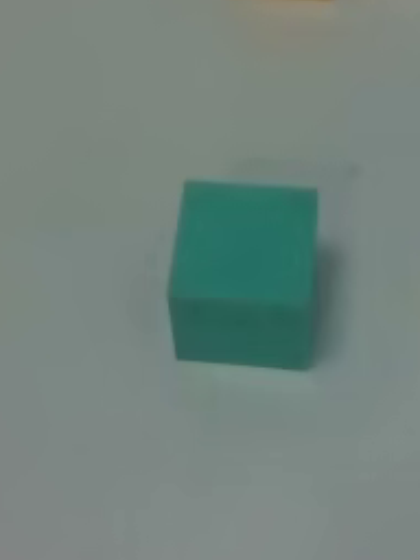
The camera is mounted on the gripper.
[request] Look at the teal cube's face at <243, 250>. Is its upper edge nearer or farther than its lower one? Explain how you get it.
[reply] Normal (right, down, forward): x=-0.05, y=-0.50, z=-0.86
Result: Farther
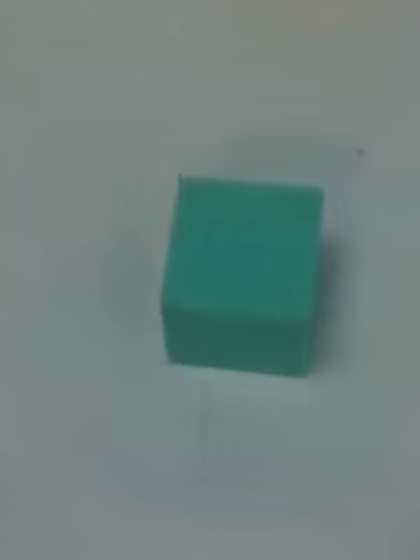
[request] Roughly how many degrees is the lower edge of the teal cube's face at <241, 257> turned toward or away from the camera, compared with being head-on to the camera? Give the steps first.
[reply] Normal (right, down, forward): x=-0.04, y=-0.41, z=-0.91
Result: Toward by 25 degrees
